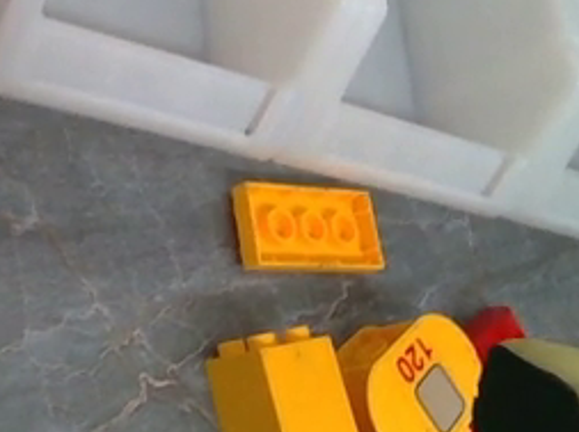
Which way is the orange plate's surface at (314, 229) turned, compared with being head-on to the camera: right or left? right
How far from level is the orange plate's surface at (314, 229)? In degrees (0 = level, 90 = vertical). 4°
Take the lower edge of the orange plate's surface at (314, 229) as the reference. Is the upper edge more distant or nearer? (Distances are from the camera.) more distant
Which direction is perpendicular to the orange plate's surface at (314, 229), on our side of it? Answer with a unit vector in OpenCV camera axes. [0.63, -0.21, -0.75]
